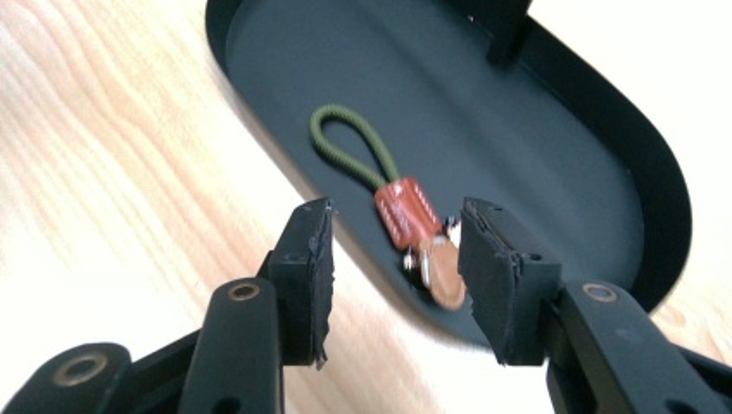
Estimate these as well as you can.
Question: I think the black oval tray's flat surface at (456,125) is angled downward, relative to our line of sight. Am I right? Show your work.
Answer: Normal (right, down, forward): (-0.03, -0.30, -0.95)
Result: No

